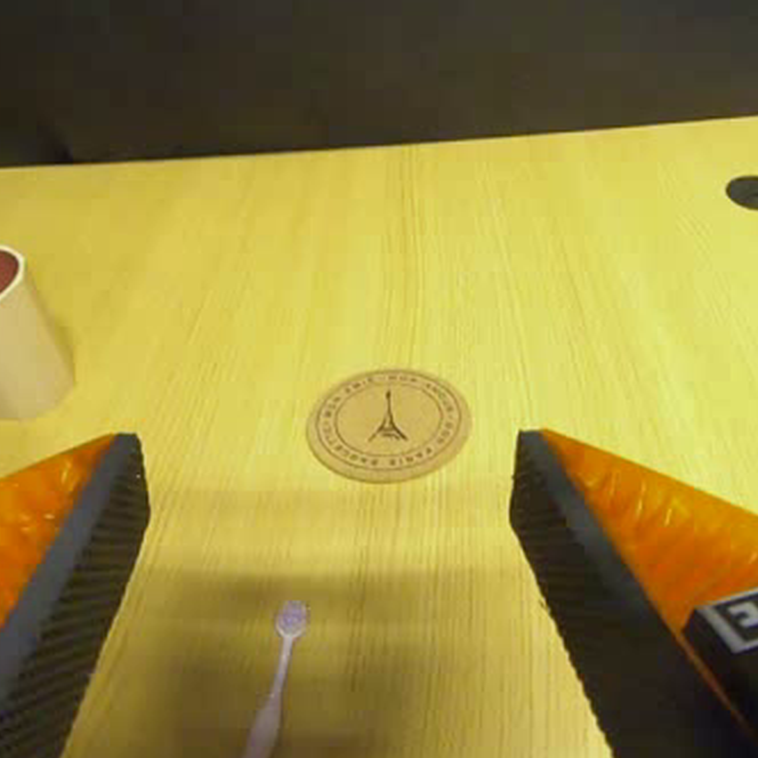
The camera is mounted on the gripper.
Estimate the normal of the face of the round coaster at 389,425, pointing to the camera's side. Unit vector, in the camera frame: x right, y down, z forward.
(-0.10, -0.63, -0.77)
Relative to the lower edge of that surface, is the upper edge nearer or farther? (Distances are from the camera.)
Farther
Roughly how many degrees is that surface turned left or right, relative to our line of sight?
Left by 6 degrees
